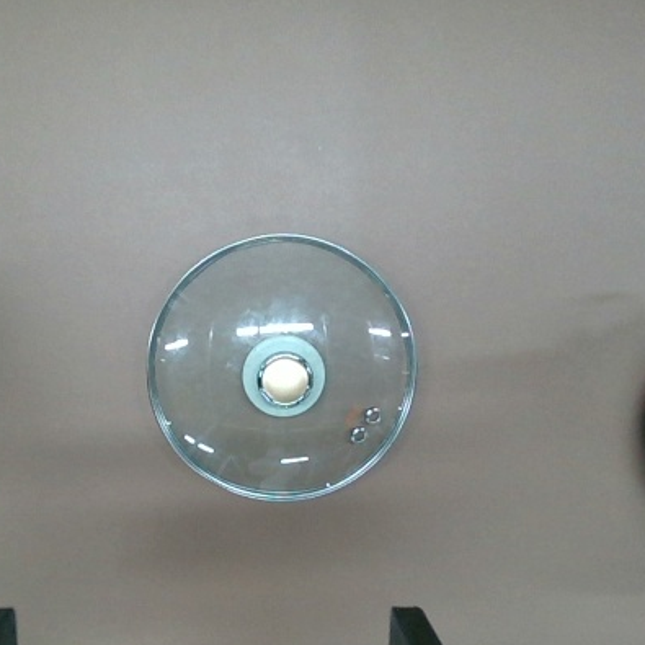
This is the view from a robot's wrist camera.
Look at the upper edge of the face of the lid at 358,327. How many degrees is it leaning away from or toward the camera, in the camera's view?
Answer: 3° toward
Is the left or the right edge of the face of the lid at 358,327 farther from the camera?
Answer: Right
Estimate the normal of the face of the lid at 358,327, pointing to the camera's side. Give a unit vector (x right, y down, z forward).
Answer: x=0.10, y=0.04, z=-0.99
